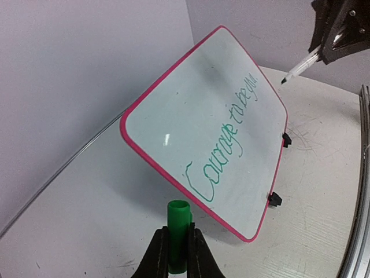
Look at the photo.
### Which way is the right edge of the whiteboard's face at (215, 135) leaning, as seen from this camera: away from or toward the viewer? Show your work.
Normal (right, down, forward): (0.57, -0.22, -0.79)
Result: away

